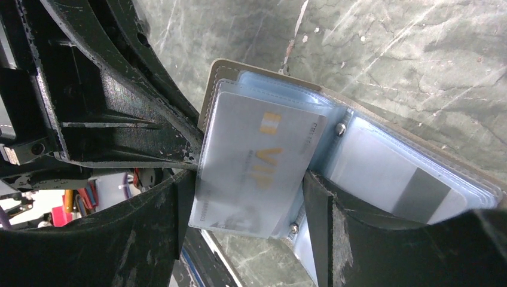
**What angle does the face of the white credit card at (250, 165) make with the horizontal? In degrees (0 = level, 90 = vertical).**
55°

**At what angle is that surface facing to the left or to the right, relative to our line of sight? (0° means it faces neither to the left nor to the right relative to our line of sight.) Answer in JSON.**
{"direction": "right", "degrees": 2}

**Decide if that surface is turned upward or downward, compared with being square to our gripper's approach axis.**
Up

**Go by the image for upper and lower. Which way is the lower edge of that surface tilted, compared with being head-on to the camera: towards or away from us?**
Away

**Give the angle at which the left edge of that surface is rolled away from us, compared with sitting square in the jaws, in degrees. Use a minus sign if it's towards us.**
-4

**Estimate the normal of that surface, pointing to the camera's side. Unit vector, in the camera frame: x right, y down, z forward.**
(0.05, 0.45, -0.89)

